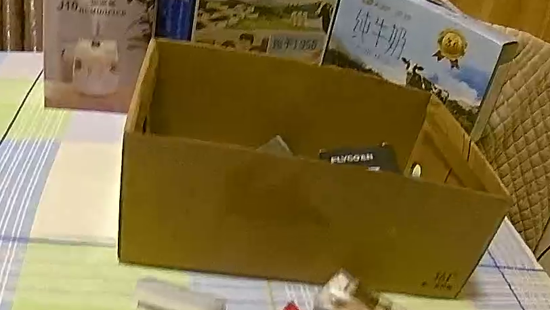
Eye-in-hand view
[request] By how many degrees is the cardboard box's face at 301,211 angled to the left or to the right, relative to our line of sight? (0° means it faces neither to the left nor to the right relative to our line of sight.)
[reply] 10 degrees right
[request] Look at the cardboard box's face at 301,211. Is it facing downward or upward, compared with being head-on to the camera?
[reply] down
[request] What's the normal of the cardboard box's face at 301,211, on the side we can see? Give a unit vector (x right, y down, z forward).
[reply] [0.10, 0.54, -0.84]
